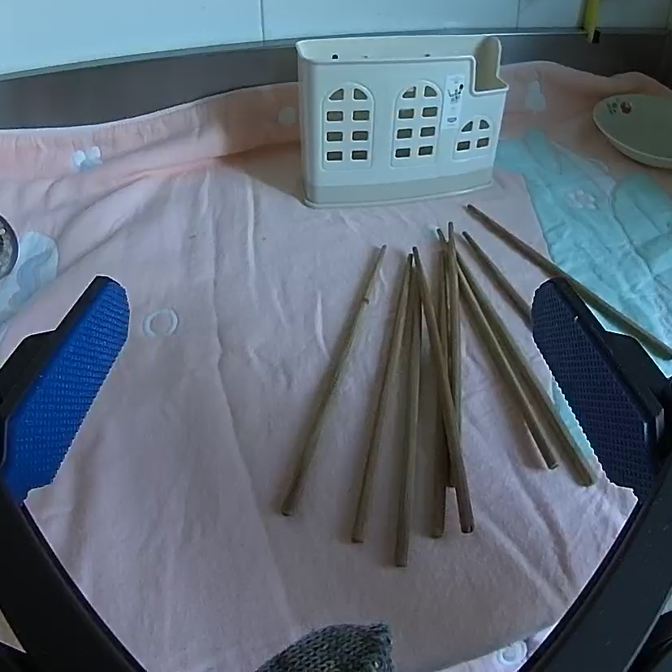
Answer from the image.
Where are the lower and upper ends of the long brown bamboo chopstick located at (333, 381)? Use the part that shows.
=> (281, 514) and (380, 245)
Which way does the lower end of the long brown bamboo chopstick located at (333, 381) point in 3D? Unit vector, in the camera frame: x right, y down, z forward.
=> [-0.27, 0.74, -0.61]
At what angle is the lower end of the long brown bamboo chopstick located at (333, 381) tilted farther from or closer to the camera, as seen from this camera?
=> 36° closer to the camera.
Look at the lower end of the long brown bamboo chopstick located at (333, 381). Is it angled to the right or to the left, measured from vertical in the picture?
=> To the left.
